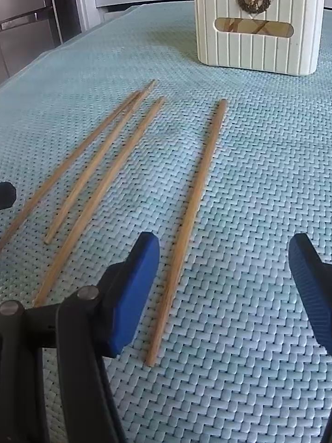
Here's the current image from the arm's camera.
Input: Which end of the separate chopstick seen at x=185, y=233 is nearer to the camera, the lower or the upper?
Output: the lower end
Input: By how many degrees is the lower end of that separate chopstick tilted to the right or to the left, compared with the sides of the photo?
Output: to the left by 16°
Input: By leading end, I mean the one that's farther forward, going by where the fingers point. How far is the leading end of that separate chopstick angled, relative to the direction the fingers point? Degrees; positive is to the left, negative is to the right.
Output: -10
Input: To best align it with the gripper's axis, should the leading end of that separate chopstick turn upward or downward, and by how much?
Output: turn it downward by 27°
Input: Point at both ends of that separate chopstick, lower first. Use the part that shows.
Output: x=150, y=366 and x=224, y=99
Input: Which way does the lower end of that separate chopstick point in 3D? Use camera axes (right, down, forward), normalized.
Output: [-0.28, 0.79, -0.54]
